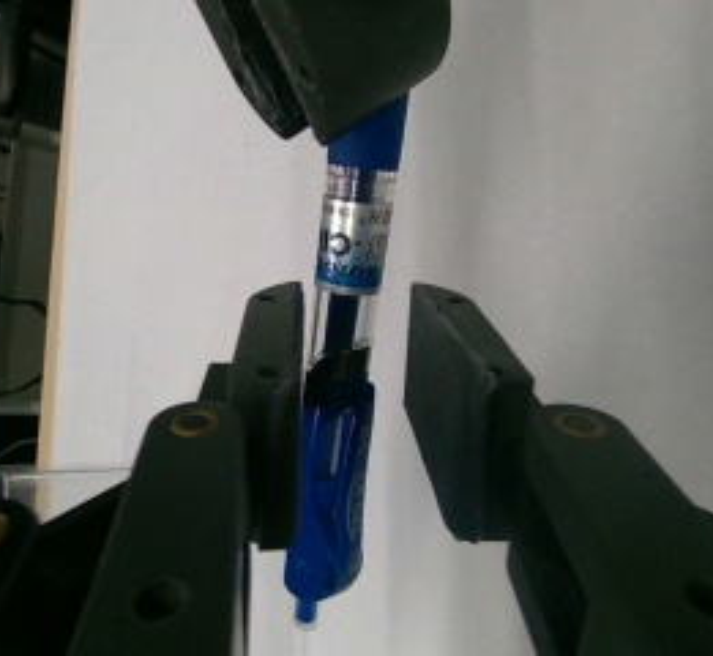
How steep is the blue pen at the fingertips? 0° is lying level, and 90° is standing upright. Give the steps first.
Ends: upper column 366, row 93; lower column 316, row 628
Axis, lower to upper (right, down, forward): [0.09, -0.94, -0.32]
Up: [-0.70, -0.09, -0.70]
Result: 14 degrees
